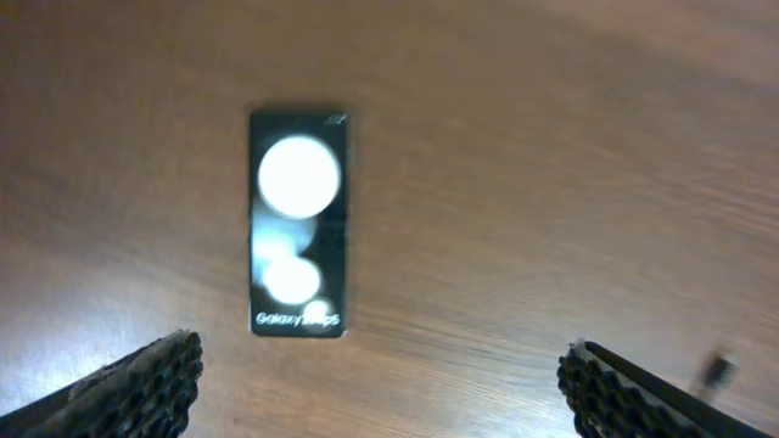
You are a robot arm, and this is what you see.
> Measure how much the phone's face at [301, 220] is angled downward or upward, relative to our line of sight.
5° down
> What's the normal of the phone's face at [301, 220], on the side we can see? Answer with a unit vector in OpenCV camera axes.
x=0.08, y=0.08, z=-0.99
